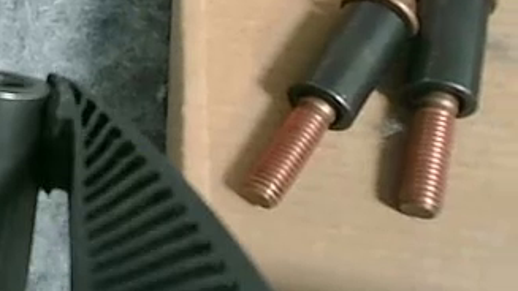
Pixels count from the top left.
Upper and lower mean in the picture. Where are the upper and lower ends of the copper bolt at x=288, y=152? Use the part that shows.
x=323, y=101 and x=253, y=203
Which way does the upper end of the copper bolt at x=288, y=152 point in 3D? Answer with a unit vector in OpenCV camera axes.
[0.53, -0.74, 0.40]
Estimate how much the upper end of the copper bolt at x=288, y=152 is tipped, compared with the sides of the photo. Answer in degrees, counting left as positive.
-34
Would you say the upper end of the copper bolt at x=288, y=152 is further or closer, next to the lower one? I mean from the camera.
further
